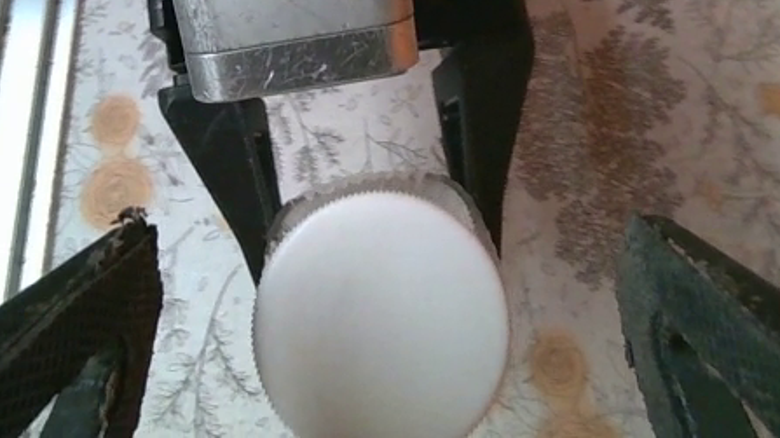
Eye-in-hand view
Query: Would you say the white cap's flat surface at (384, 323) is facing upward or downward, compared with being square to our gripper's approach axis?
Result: Up
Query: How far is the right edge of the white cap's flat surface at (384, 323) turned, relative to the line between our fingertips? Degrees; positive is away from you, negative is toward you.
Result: 2
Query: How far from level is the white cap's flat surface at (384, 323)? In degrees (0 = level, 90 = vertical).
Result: 12 deg
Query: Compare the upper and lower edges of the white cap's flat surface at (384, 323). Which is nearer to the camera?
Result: Upper
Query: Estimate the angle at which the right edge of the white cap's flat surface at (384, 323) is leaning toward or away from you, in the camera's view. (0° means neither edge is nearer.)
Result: Away by 2 deg
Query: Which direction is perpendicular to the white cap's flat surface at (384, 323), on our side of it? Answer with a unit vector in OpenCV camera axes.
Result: [0.03, 0.11, -0.99]
